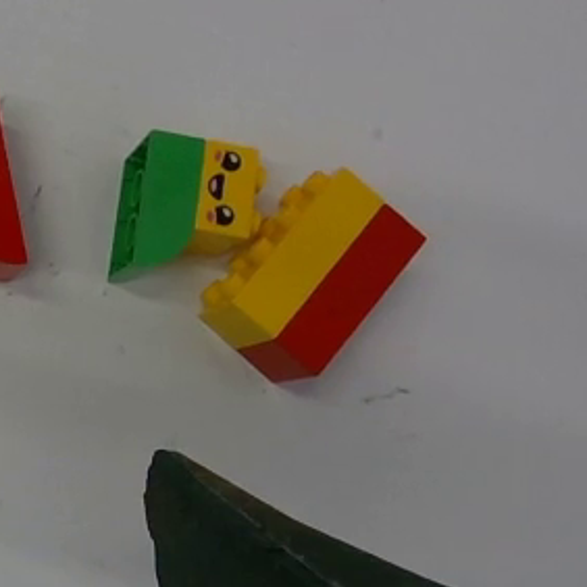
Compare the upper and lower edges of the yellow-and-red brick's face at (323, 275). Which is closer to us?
The lower edge.
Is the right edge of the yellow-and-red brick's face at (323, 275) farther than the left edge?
Yes.
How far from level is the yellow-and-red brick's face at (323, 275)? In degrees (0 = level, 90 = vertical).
2°.
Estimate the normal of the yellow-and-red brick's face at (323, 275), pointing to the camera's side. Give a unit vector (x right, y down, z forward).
[0.45, -0.18, -0.88]
